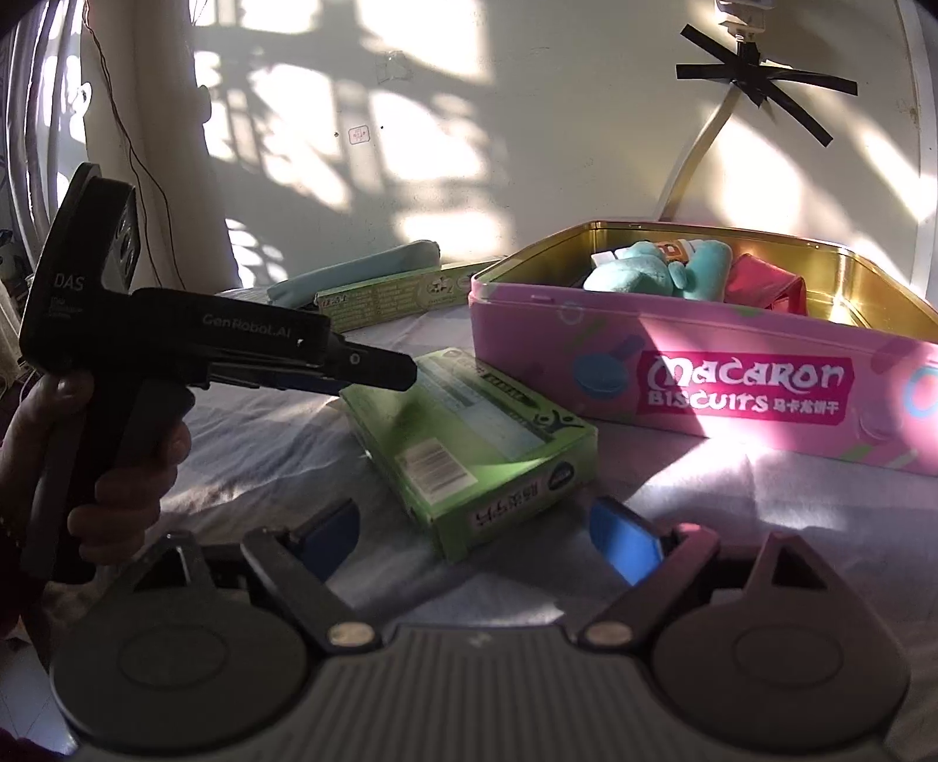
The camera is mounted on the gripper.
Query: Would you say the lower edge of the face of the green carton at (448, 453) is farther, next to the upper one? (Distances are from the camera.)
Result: Nope.
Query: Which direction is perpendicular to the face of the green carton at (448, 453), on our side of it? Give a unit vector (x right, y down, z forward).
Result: x=-0.15, y=-0.86, z=-0.50
